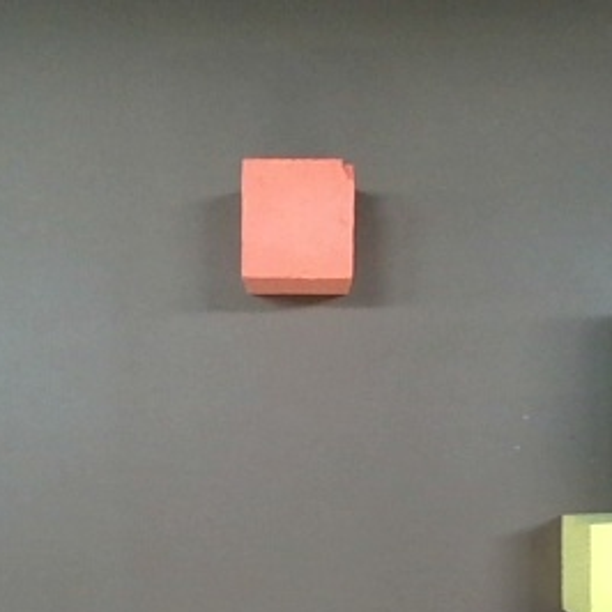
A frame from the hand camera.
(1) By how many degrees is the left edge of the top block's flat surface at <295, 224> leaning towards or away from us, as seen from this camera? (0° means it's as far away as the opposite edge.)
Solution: away from us by 3 degrees
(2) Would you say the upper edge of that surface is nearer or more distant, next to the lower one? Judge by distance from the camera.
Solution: more distant
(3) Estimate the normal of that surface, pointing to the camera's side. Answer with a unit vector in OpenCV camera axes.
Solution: (-0.04, -0.13, -0.99)
